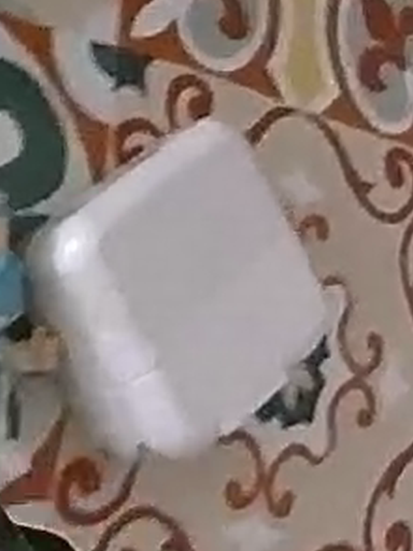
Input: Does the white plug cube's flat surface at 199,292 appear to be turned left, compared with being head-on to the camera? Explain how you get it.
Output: Normal (right, down, forward): (0.53, -0.16, -0.83)
Result: no
